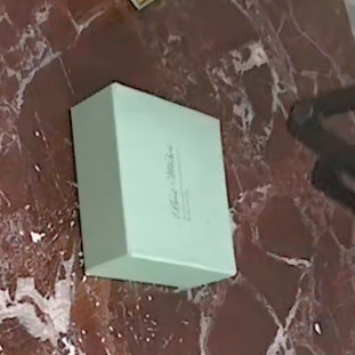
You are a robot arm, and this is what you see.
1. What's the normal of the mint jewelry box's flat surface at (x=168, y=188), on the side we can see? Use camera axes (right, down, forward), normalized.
[0.76, -0.30, -0.58]
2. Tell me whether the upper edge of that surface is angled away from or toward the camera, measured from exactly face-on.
Away
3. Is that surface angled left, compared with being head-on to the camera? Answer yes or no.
No
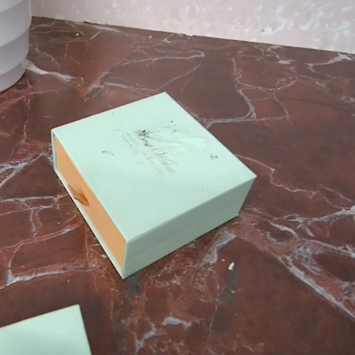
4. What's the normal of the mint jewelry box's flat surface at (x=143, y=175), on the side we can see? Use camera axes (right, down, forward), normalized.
[0.17, -0.70, -0.70]
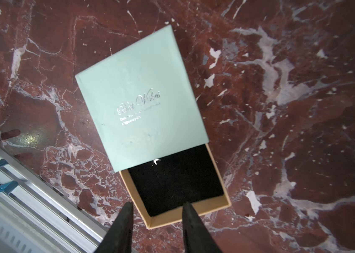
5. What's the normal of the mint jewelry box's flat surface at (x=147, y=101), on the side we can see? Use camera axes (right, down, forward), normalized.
[-0.01, 0.20, -0.98]
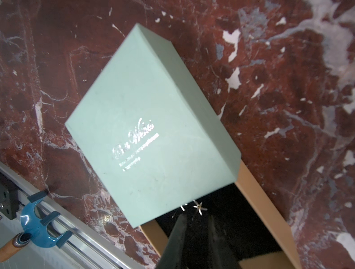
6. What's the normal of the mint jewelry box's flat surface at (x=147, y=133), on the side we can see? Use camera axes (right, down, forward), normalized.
[-0.44, 0.25, -0.86]
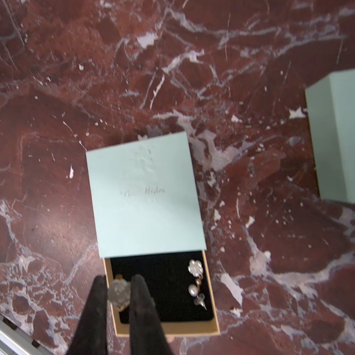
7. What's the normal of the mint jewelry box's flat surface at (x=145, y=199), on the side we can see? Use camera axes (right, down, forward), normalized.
[0.01, 0.02, -1.00]
